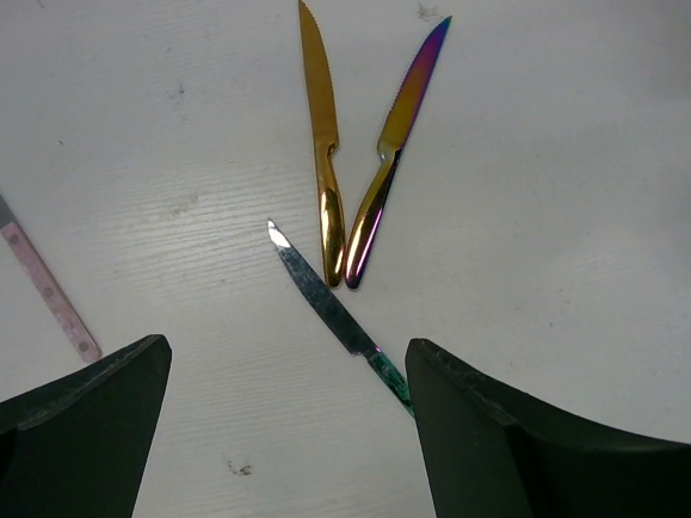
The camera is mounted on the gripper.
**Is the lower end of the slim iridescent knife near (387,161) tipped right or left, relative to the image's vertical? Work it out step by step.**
Ends: lower (344,286); upper (439,13)
Result: left

